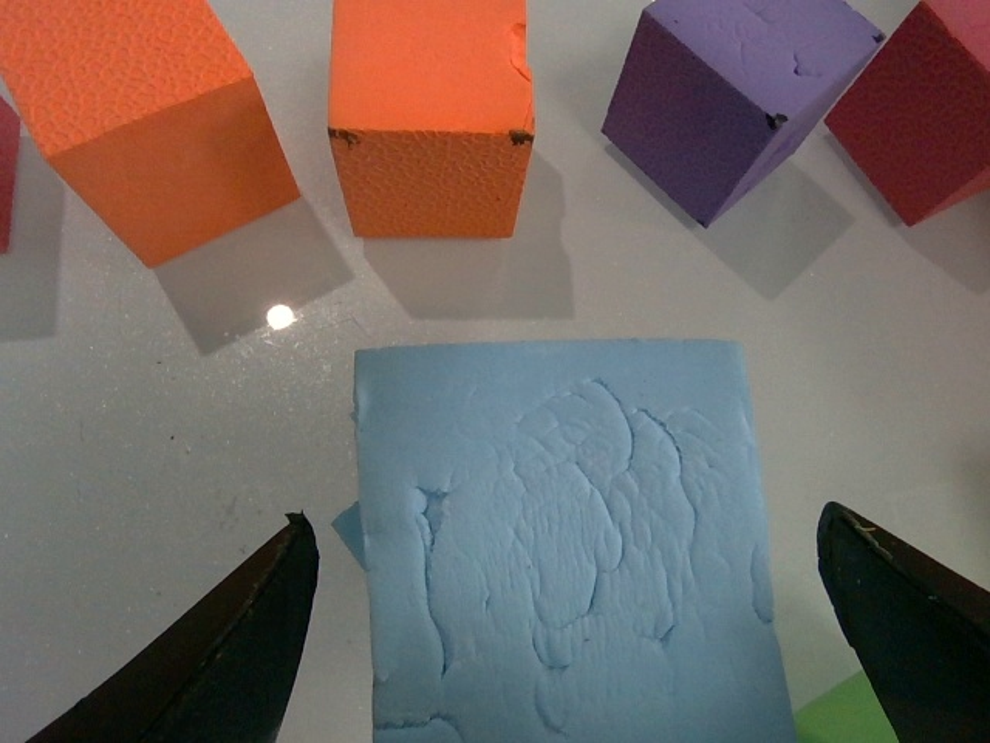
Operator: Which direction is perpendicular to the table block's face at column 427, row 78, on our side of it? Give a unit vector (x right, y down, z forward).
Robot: (0.09, -0.32, -0.94)
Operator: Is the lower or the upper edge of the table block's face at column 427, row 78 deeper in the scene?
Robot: Upper
